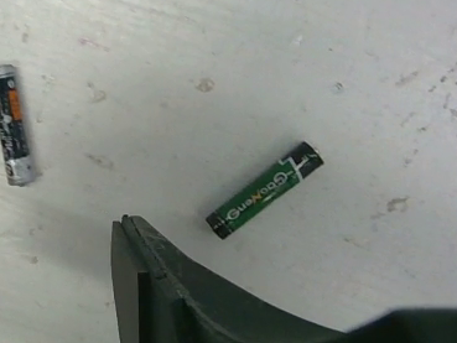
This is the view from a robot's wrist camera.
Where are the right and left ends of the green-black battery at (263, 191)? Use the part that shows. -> (315, 151) and (213, 229)
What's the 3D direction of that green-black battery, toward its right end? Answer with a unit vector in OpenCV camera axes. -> (0.77, -0.63, 0.00)
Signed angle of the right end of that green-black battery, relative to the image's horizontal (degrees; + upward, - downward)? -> 37
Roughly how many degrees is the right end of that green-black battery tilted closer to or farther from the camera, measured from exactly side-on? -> 1 degree farther from the camera
